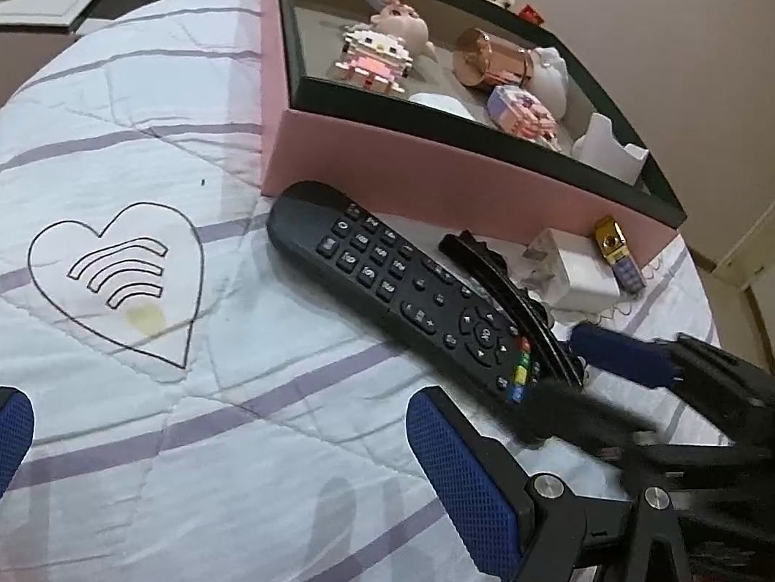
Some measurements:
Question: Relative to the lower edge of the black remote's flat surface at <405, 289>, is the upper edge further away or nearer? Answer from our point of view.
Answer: further away

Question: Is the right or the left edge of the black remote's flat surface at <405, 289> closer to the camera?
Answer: left

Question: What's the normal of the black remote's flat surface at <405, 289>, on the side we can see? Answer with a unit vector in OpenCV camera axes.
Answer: x=0.48, y=-0.50, z=-0.72

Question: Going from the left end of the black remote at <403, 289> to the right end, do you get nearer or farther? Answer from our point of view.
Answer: farther

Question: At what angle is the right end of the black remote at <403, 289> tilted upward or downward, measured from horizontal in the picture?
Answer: down by 36°

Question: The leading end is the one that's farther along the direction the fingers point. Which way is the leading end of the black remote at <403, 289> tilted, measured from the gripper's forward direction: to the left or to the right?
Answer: left

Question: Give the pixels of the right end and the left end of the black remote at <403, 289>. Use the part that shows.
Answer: <525, 382> and <275, 200>

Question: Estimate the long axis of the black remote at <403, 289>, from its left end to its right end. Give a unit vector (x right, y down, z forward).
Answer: x=0.81, y=0.57, z=0.15

